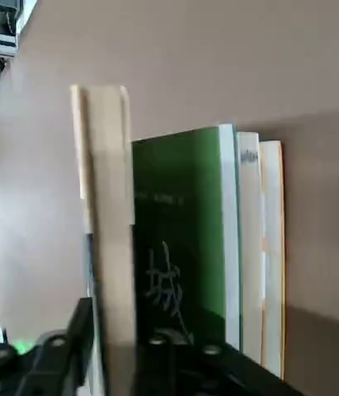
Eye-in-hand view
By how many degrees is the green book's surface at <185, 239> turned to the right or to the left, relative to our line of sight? 53° to the left.
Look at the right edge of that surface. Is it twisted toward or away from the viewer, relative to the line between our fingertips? Toward the viewer.
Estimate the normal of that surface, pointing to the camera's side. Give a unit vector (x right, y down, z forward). [-0.82, 0.06, -0.57]
